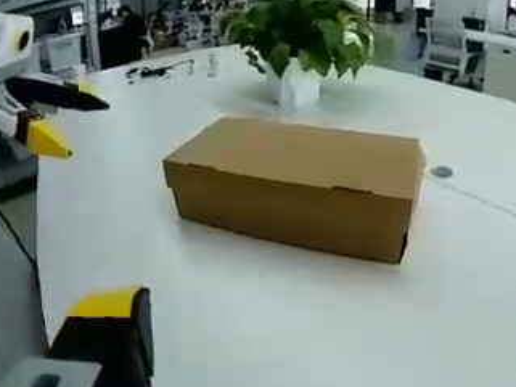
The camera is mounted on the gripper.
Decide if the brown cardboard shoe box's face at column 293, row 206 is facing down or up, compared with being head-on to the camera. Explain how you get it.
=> Normal (right, down, forward): (-0.43, 0.54, -0.73)
Result: Down
